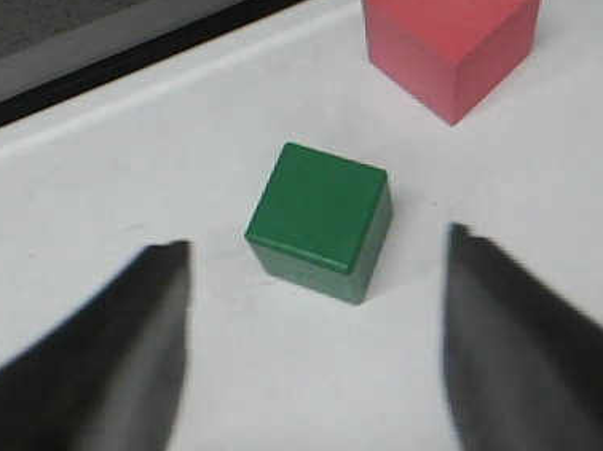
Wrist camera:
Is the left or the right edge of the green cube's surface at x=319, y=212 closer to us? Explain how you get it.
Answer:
Normal (right, down, forward): [-0.16, -0.33, -0.93]
Result: Right.
